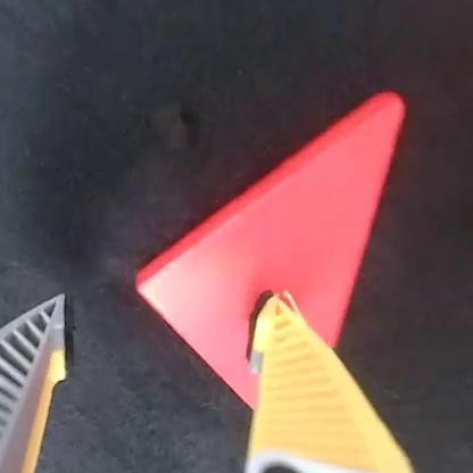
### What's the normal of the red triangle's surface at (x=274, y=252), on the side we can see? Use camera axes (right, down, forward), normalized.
(0.21, 0.41, -0.89)

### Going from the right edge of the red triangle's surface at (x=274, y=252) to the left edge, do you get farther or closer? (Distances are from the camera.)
Closer.

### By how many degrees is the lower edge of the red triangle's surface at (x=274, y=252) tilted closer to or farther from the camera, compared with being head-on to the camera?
Farther by 27 deg.

